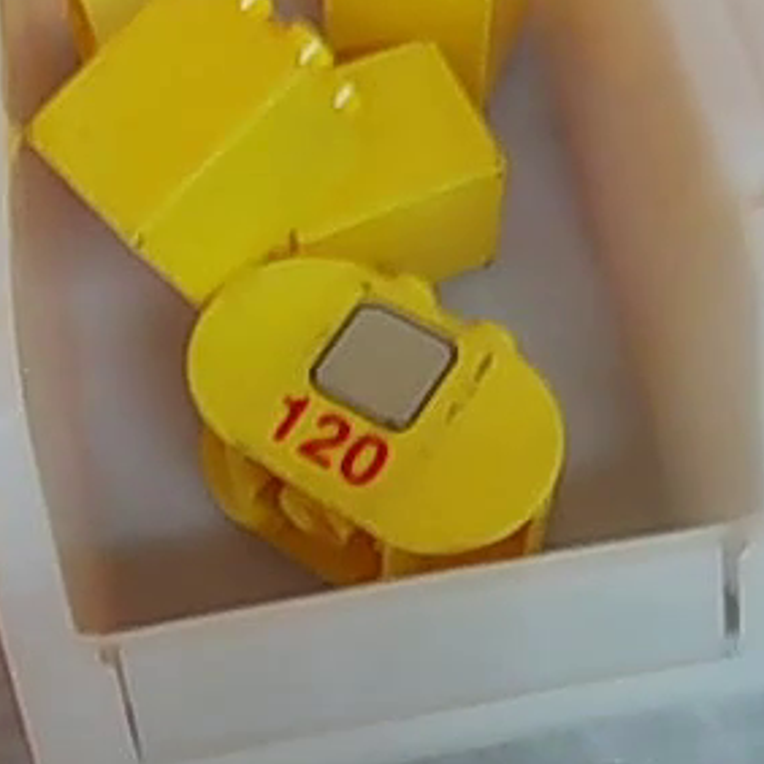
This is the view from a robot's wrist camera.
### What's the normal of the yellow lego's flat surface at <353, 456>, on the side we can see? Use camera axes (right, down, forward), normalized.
x=-0.02, y=-0.46, z=-0.89

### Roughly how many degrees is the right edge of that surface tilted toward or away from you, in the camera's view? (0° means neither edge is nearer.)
toward me by 2 deg

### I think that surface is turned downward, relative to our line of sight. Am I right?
no

